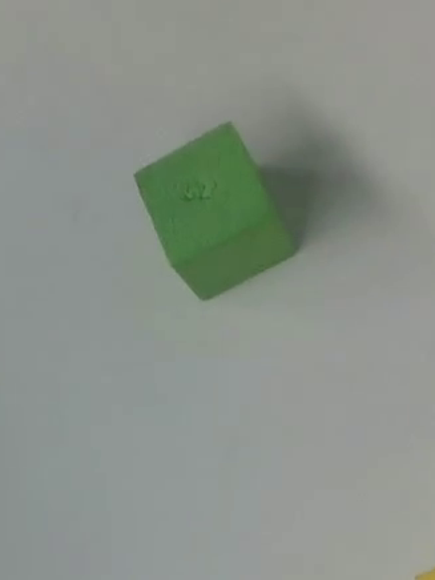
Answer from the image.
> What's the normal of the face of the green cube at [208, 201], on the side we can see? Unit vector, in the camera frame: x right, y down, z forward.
(-0.24, -0.33, -0.91)
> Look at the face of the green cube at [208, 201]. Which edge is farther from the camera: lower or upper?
upper
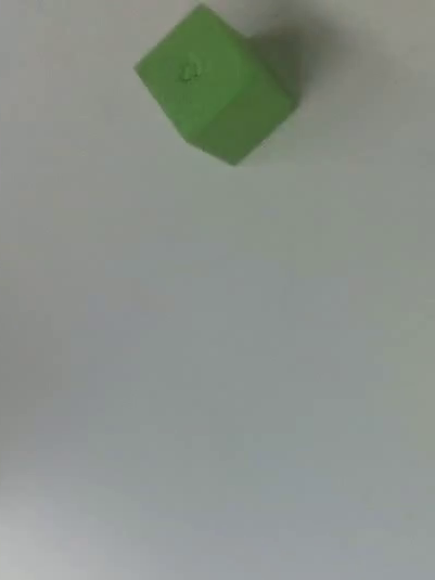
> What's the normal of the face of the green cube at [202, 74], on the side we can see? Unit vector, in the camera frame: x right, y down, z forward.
(-0.41, -0.13, -0.90)
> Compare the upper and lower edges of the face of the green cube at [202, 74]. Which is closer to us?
lower
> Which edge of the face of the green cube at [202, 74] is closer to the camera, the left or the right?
right
